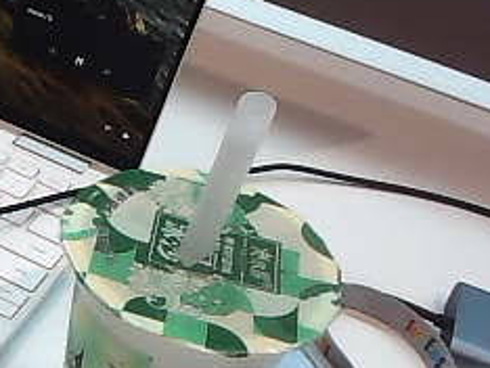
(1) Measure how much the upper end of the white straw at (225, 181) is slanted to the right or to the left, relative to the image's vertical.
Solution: Right by 22 degrees.
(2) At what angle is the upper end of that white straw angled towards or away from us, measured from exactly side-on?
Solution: Towards by 44 degrees.
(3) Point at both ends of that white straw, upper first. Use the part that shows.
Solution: (262, 92) and (189, 268)
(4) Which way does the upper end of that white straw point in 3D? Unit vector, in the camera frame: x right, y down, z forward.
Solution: x=0.27, y=-0.67, z=-0.69
